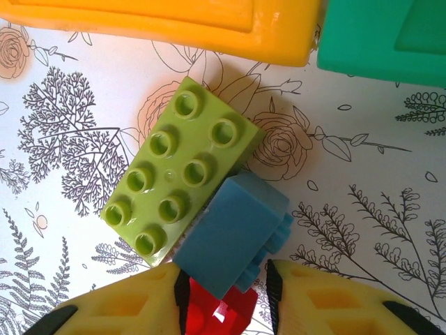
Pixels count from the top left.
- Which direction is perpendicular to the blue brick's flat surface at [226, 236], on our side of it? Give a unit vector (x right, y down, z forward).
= x=-0.22, y=0.03, z=-0.97
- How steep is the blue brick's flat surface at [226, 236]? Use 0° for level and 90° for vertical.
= 5°
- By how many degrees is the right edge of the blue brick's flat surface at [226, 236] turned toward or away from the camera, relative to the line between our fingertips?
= toward the camera by 13°
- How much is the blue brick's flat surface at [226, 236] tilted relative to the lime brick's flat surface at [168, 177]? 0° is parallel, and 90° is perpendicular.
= 5°
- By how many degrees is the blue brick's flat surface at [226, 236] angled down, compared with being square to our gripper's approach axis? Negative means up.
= -23
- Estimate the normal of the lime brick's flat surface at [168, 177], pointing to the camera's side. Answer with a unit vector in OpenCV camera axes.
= x=-0.30, y=0.04, z=-0.95
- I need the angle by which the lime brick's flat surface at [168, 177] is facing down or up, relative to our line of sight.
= down by 5°
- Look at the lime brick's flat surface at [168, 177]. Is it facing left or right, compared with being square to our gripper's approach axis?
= left
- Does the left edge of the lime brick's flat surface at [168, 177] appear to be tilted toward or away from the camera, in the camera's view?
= away from the camera
